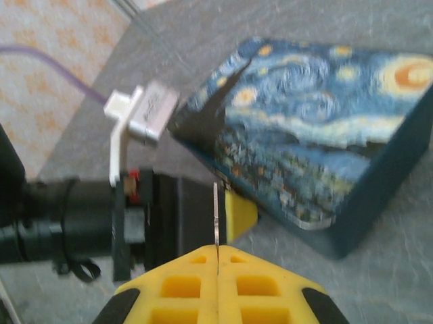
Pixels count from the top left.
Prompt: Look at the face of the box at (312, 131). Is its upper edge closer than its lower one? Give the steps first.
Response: Normal (right, down, forward): (-0.49, -0.50, -0.72)
Result: No

